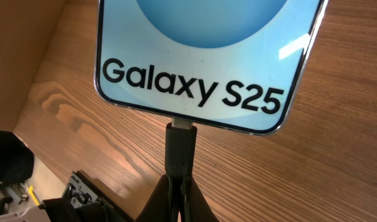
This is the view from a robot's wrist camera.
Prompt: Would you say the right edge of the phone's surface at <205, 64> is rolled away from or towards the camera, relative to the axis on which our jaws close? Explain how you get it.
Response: Normal (right, down, forward): (-0.11, 0.22, -0.97)
Line between the fingertips: (1.00, 0.01, 0.05)
Result: Towards

